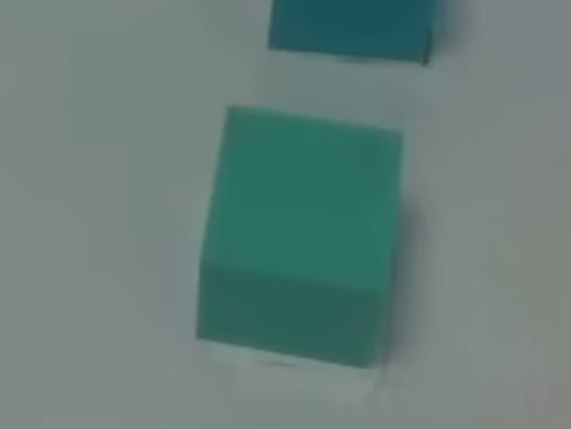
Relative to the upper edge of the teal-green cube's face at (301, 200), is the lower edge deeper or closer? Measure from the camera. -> closer
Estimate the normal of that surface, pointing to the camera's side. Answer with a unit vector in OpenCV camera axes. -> x=0.08, y=-0.49, z=-0.87
